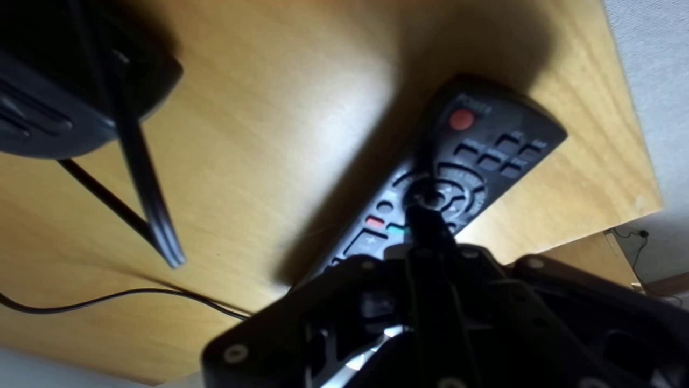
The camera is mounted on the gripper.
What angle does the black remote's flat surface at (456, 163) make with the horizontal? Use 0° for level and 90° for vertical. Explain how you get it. Normal (right, down, forward): x=-0.02, y=0.71, z=-0.71
Up: x=-0.01, y=0.74, z=-0.68
Result: 3°
